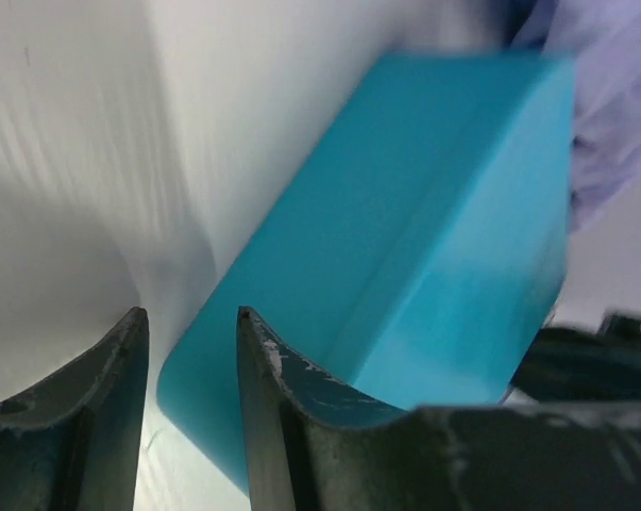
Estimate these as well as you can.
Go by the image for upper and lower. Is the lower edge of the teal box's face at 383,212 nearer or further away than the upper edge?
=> Nearer
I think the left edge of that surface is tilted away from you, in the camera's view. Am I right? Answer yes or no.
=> Yes
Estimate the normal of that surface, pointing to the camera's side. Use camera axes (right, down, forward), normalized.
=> [-0.30, -0.46, -0.84]
